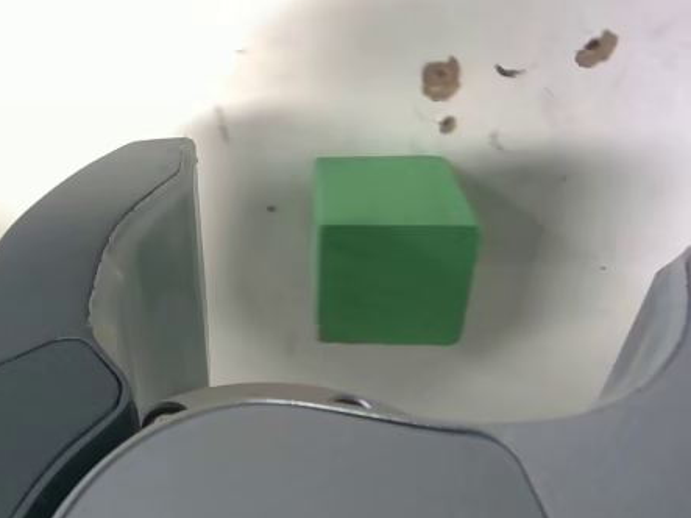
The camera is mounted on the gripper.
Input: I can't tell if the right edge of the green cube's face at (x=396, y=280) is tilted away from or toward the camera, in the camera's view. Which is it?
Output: Away from the camera.
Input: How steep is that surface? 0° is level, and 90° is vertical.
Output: 1°.
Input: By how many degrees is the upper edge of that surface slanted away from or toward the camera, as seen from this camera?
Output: Toward the camera by 36°.
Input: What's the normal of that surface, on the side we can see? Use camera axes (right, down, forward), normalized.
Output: x=0.09, y=0.56, z=-0.83
